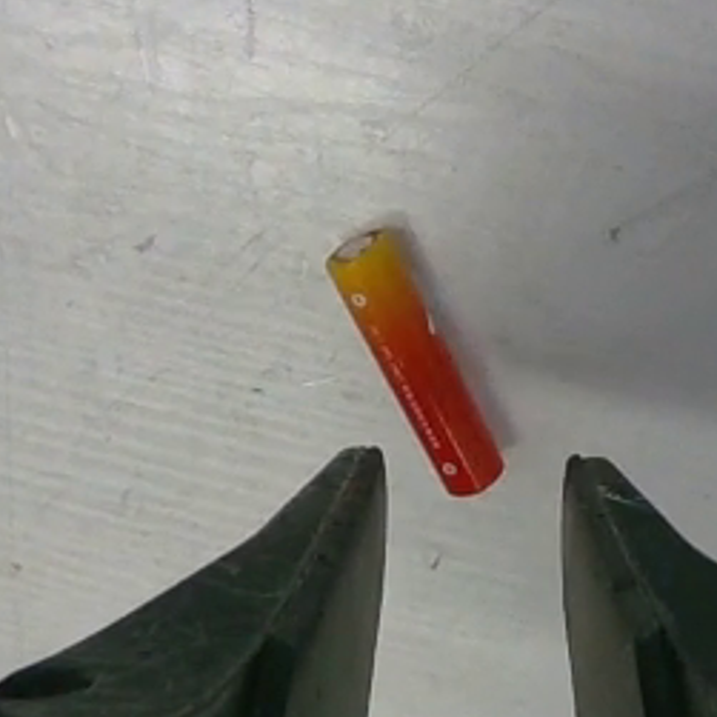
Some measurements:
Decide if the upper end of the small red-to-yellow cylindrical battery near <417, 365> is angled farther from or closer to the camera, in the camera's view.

Closer.

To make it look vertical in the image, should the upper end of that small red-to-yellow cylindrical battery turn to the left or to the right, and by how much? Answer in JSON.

{"turn": "right", "degrees": 28}

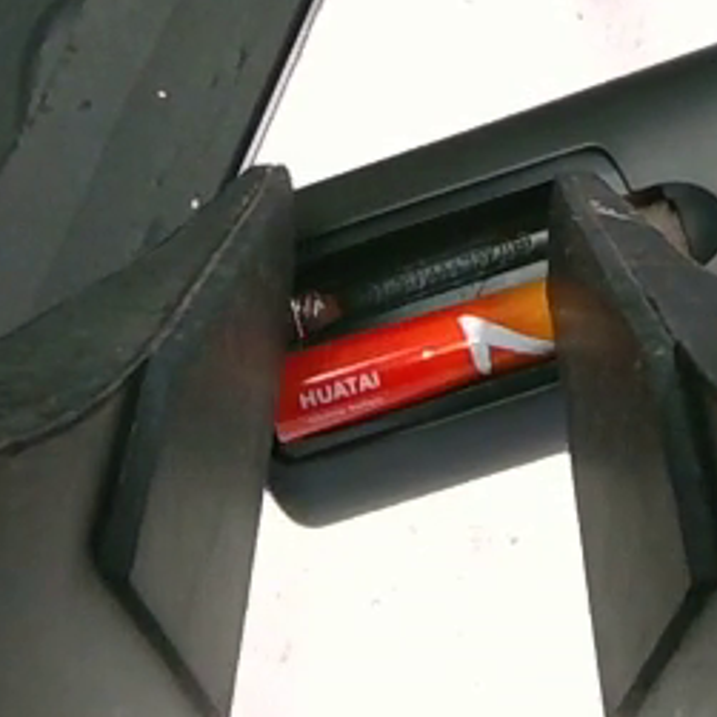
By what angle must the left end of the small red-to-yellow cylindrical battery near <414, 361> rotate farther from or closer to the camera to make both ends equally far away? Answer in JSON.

{"turn": "closer", "degrees": 2}

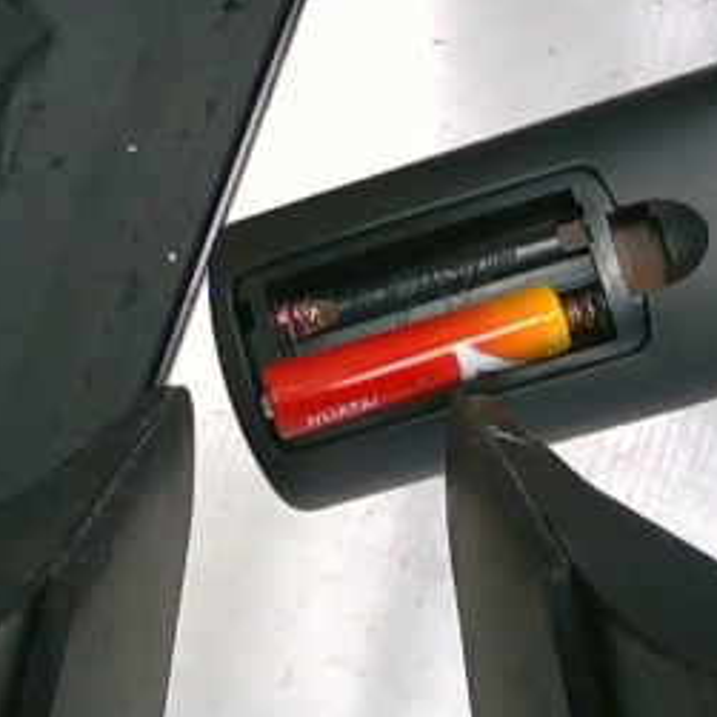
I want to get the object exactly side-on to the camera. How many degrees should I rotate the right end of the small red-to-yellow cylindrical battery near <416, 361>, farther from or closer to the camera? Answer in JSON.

{"turn": "farther", "degrees": 3}

